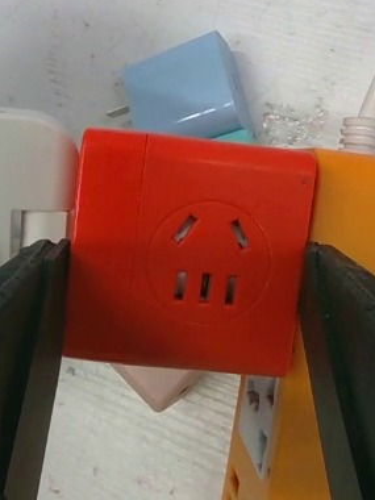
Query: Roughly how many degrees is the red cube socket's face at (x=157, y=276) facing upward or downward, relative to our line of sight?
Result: Downward by 14 deg
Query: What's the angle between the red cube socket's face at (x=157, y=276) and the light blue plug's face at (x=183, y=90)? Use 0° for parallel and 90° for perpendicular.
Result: 29 deg
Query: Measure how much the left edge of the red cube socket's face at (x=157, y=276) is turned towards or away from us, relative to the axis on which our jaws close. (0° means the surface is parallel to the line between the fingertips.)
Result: Towards us by 4 deg
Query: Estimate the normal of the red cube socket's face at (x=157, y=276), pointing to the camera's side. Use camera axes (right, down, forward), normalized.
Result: x=0.07, y=0.19, z=-0.98
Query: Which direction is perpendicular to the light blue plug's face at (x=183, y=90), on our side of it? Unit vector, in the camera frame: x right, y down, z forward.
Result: x=-0.35, y=-0.07, z=-0.93
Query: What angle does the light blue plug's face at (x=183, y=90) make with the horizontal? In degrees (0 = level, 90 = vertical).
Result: 2 deg
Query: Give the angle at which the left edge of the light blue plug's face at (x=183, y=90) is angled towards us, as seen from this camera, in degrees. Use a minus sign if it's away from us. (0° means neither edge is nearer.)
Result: -22
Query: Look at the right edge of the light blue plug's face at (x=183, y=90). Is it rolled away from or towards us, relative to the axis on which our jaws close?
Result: Towards us
